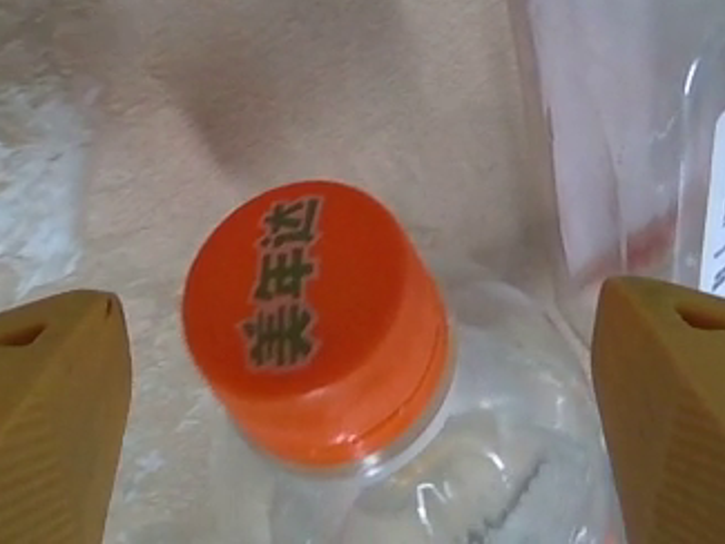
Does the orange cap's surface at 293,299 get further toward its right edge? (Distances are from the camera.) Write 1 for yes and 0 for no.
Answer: 0
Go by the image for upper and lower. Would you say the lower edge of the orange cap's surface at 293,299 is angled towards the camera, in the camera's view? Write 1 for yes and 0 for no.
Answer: 1
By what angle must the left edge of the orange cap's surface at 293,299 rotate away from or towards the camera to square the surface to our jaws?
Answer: turn it towards the camera by 14 deg
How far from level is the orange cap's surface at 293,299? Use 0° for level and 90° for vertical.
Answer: 83 deg
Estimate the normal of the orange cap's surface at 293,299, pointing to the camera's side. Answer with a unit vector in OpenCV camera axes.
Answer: x=-0.22, y=-0.38, z=-0.90
